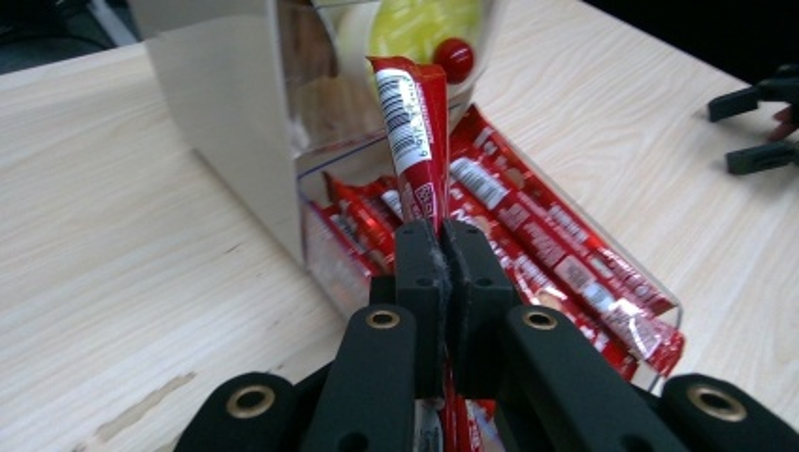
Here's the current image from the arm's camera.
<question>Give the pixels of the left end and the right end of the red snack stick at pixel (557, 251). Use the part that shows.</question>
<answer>(458, 157) and (676, 367)</answer>
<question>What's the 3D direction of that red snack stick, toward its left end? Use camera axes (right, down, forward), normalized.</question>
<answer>[-0.62, -0.70, 0.35]</answer>
